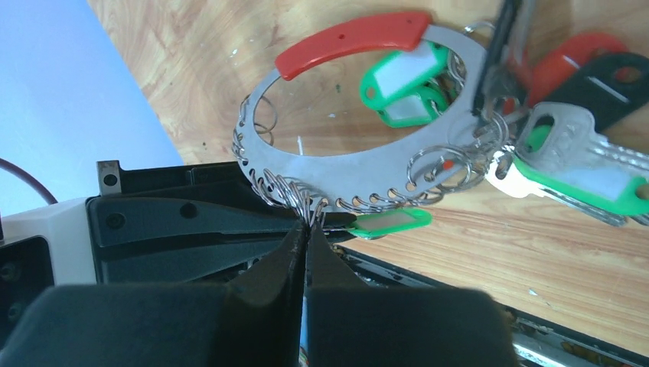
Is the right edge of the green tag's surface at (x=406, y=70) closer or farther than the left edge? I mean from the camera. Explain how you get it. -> Normal (right, down, forward): (-0.65, 0.19, -0.74)
Result: Closer.
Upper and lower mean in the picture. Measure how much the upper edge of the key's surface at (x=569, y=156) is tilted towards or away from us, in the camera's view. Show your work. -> Normal (right, down, forward): (-0.46, 0.24, -0.85)
Result: Towards us by 10°.
